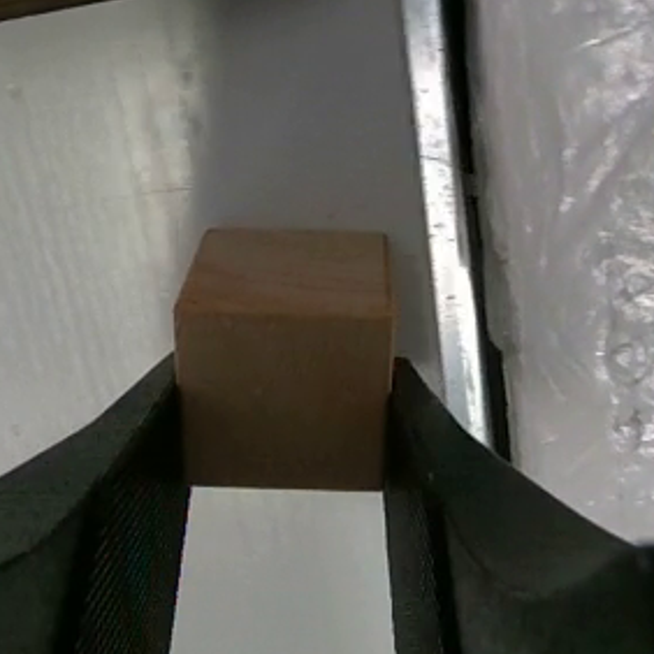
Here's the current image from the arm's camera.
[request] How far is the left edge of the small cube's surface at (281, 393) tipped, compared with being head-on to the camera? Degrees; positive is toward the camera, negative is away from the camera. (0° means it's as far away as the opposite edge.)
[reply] -4
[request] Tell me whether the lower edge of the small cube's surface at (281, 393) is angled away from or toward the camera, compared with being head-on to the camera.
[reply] away from the camera
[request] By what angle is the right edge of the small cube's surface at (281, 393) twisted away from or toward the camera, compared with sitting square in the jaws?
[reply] 0 deg
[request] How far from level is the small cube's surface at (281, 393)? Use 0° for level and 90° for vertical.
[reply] 6 deg
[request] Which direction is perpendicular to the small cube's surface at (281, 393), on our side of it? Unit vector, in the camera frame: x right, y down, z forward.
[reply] [-0.01, 0.38, -0.92]
